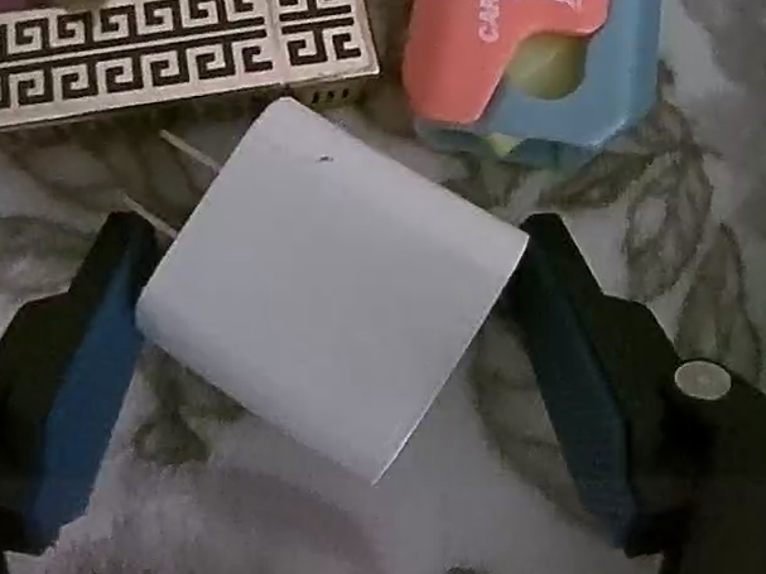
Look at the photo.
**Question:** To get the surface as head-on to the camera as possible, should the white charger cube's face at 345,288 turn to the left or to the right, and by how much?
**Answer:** turn it 4 deg right

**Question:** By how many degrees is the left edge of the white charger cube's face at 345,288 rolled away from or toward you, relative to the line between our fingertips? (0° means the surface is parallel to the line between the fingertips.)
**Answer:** 6 deg away

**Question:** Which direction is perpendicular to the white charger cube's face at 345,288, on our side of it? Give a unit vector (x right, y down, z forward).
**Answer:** [-0.03, -0.03, -1.00]

